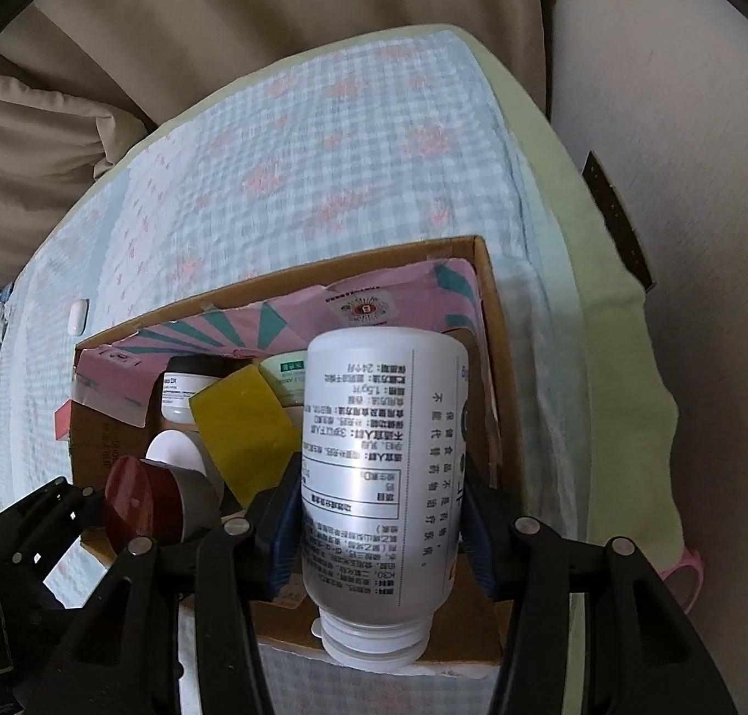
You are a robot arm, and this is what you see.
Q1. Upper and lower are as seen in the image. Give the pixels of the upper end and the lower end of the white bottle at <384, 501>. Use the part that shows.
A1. <392, 327> and <374, 671>

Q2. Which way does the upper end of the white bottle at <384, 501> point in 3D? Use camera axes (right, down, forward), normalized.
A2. (0.05, -0.99, 0.11)

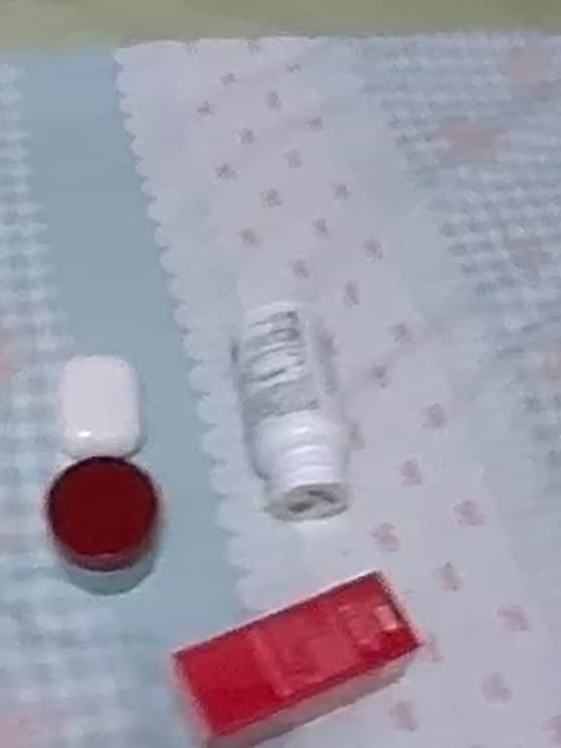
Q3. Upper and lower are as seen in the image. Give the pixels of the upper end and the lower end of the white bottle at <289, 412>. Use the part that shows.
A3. <264, 304> and <314, 519>

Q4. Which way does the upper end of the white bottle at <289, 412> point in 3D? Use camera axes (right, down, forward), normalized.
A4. (-0.20, -0.87, 0.45)

